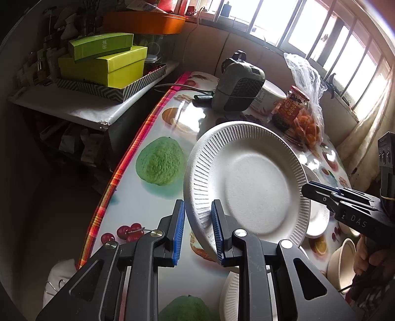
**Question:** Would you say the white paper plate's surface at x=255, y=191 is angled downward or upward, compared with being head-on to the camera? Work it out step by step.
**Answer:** Normal (right, down, forward): x=0.27, y=-0.44, z=-0.85
Result: Up

